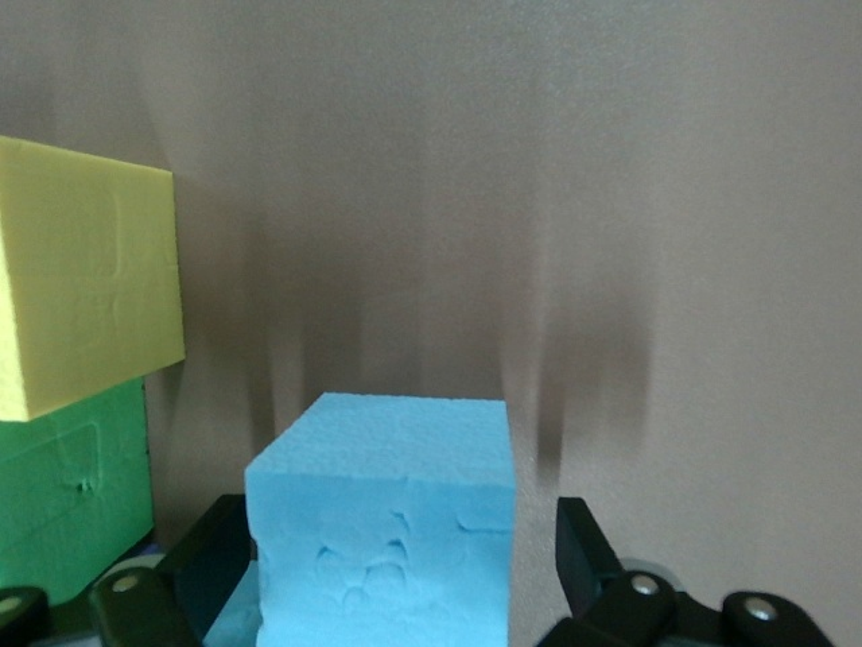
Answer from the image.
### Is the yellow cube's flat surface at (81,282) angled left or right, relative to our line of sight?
right

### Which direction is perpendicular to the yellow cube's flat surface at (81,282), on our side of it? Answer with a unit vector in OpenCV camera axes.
x=0.99, y=0.01, z=-0.10

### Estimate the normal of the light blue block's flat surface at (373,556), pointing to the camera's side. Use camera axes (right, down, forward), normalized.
x=-0.07, y=0.15, z=-0.99

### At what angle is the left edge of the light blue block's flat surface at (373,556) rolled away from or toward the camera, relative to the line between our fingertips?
3 degrees away

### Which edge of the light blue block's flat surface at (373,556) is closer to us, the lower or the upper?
upper

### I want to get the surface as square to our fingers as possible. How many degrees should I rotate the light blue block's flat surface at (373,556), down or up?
turn it 4 degrees up

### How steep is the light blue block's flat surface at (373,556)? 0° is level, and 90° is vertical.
2 degrees

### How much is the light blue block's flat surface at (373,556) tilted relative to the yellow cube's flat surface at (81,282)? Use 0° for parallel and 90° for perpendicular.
88 degrees

